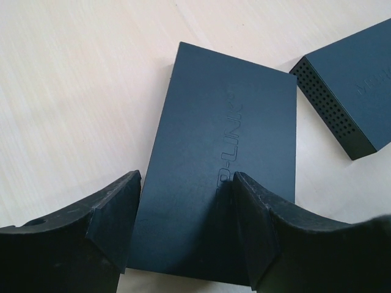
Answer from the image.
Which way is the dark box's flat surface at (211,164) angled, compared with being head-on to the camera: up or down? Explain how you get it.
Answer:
Normal (right, down, forward): (0.21, -0.33, -0.92)
Result: up
